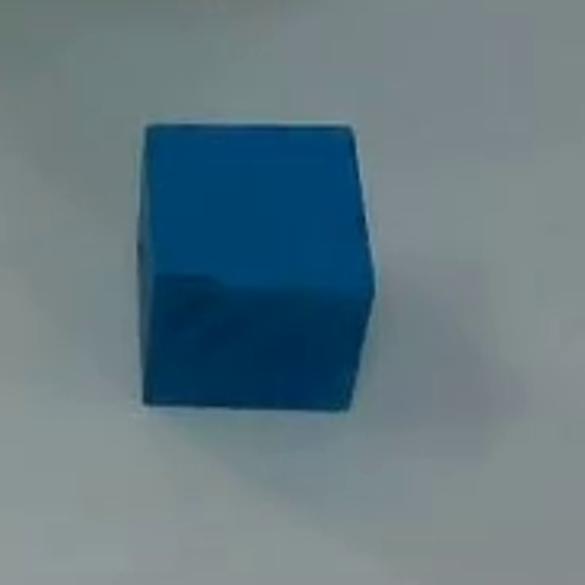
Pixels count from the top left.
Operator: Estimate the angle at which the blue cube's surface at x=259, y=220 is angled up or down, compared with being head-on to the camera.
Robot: up by 41 degrees
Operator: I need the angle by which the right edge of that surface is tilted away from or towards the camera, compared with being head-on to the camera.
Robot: away from the camera by 8 degrees
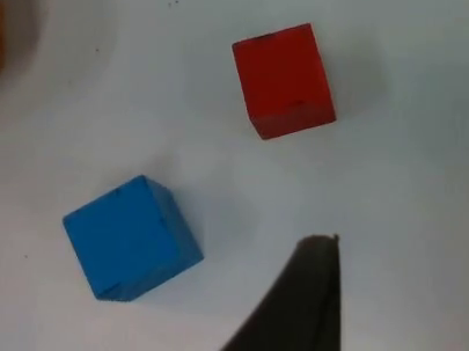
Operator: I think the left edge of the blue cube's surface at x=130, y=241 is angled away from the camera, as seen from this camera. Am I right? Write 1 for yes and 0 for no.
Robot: 1
